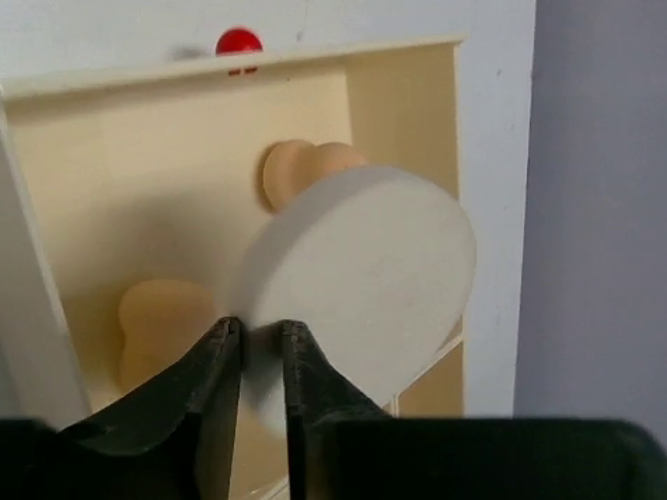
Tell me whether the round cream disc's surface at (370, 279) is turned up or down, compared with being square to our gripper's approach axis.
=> up
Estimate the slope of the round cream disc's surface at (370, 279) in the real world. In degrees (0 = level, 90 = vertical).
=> 16°
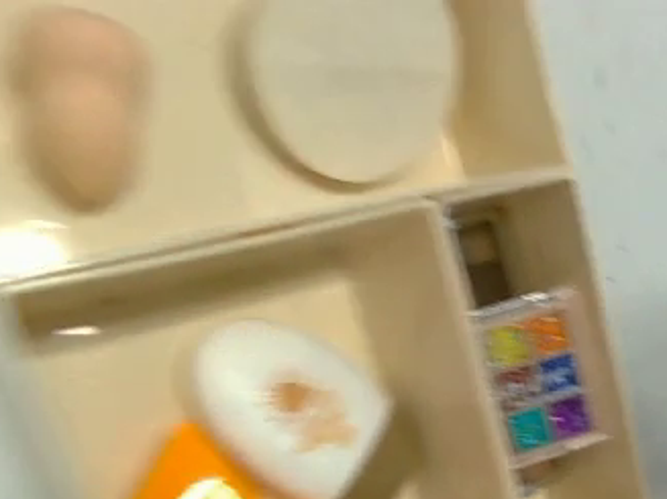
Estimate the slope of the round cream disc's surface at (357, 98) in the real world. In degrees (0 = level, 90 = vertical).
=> 24°
